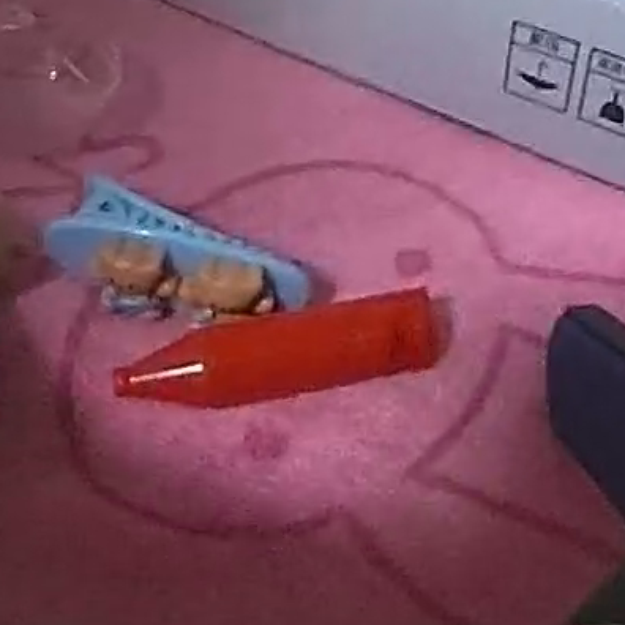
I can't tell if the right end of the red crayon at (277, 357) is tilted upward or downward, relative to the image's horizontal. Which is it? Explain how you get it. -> Ends: right (438, 324); left (115, 386)
Result: Up
